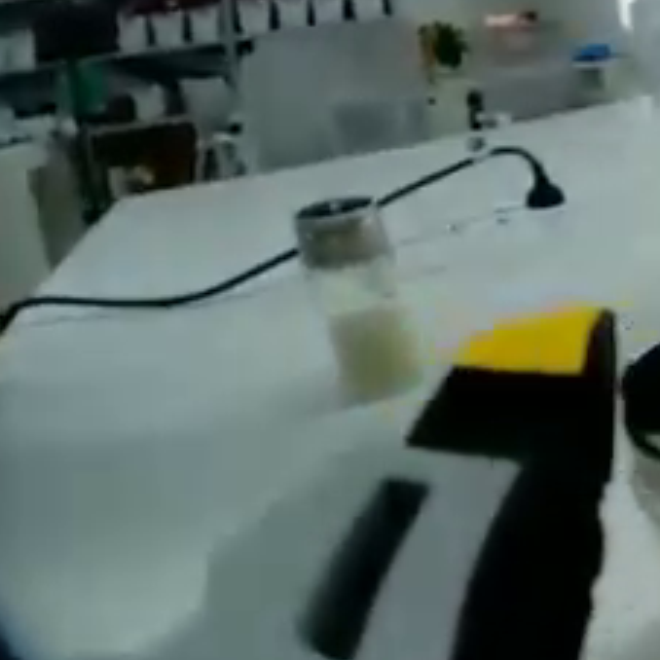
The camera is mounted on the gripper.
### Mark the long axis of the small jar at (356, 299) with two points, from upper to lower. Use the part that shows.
(329, 199) and (392, 395)

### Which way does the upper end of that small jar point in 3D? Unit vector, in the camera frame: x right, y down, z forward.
[-0.28, -0.89, -0.36]

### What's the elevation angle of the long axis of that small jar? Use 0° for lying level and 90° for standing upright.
89 degrees

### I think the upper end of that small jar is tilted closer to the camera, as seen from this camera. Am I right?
Yes

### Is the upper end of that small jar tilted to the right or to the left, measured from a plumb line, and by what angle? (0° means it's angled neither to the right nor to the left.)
0 degrees

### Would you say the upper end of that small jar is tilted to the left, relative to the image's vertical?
Yes

